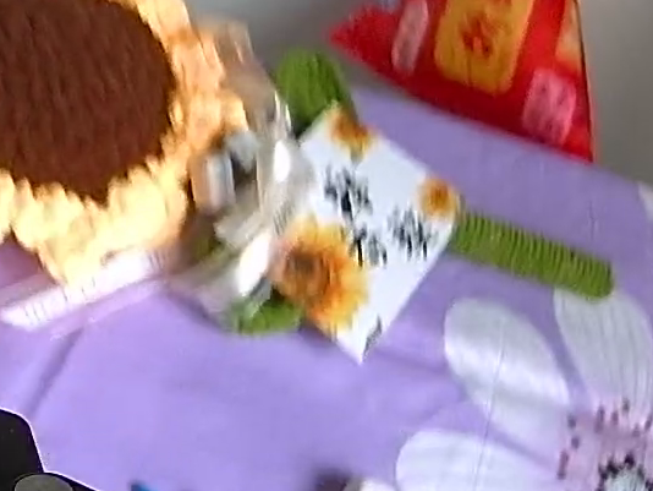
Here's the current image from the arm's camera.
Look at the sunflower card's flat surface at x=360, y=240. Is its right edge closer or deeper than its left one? deeper
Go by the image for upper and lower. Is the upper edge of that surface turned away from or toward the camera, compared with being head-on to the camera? away from the camera
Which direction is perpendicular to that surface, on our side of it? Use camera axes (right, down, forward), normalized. [0.30, -0.51, -0.80]
